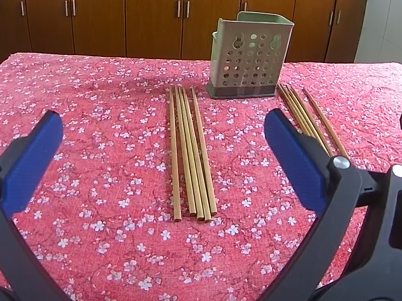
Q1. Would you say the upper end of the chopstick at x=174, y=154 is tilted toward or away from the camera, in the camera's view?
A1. Away from the camera.

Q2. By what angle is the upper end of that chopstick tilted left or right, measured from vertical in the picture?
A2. Left by 3 deg.

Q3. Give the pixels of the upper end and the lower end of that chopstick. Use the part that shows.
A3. x=170, y=87 and x=177, y=221

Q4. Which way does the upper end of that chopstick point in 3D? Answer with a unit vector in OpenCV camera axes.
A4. (-0.13, -0.72, 0.68)

